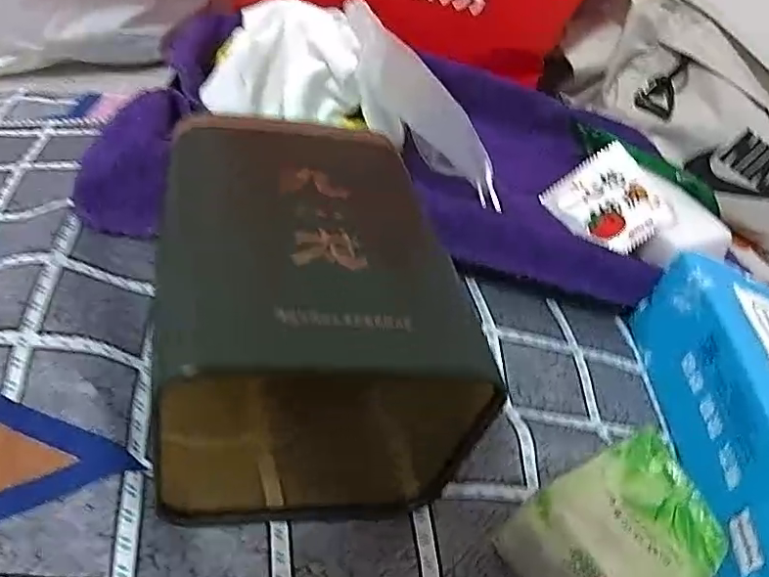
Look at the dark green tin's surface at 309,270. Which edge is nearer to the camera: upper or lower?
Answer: lower
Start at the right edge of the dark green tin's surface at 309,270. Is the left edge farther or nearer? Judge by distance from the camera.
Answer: nearer
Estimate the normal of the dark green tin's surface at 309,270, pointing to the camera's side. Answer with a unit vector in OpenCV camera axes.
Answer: [0.28, -0.74, -0.61]
